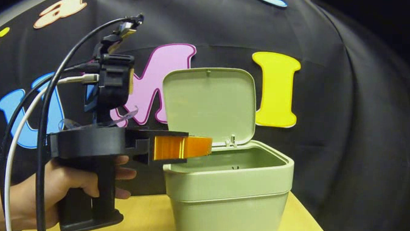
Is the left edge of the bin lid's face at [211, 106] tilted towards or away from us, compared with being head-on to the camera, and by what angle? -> Towards by 8°
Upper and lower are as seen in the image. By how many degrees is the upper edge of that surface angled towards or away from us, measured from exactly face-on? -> Towards by 6°
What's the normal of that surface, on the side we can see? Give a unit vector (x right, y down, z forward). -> [0.10, 0.15, -0.98]
